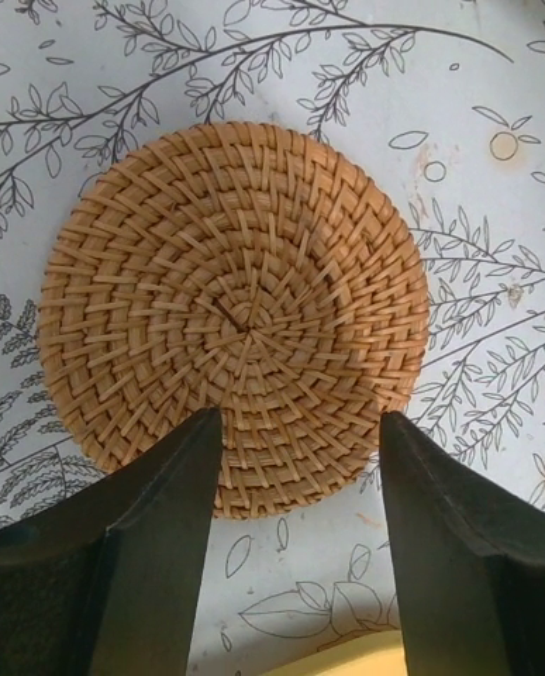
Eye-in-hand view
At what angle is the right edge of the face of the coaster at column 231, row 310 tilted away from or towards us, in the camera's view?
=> away from us by 4 deg
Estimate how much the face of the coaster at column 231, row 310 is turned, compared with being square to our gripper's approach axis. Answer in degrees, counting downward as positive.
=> -44
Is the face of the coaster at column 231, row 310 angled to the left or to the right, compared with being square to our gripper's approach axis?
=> to the right
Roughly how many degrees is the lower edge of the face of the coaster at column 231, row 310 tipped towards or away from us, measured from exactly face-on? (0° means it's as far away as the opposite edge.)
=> away from us by 3 deg
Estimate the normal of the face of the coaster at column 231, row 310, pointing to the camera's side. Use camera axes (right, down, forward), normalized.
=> (0.13, 0.10, -0.99)
